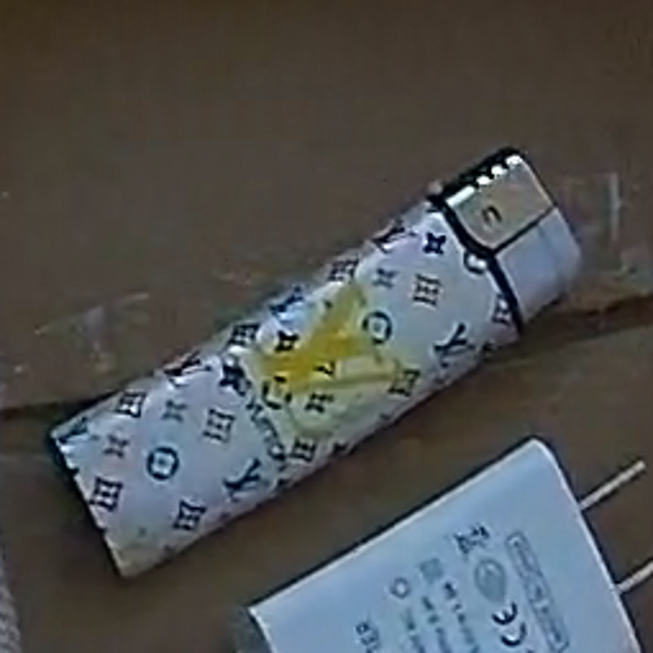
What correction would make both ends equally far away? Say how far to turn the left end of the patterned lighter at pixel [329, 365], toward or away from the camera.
Turn it away from the camera by 16 deg
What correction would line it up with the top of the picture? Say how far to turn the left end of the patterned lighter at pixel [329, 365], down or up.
Turn it up by 33 deg
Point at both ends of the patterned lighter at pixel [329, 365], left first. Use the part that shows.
[89, 513] and [558, 204]
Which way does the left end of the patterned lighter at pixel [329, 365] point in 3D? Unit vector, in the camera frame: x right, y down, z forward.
(-0.82, 0.49, -0.28)
